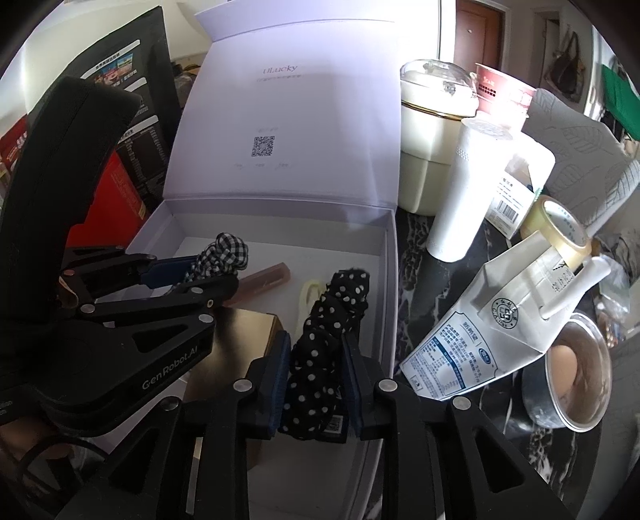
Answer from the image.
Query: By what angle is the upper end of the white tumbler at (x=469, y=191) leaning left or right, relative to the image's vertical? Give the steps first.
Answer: Ends: upper (x=491, y=122); lower (x=438, y=259)
Result: Right by 21 degrees.
